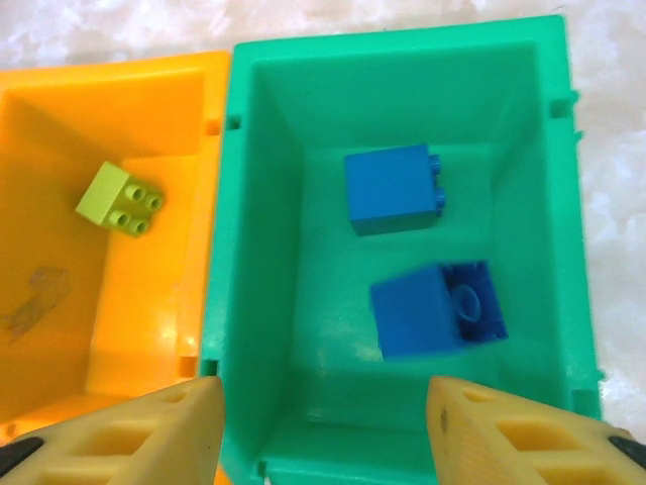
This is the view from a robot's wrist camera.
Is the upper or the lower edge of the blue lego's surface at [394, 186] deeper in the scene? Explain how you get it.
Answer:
Normal (right, down, forward): (-0.24, -0.24, -0.94)
Result: upper
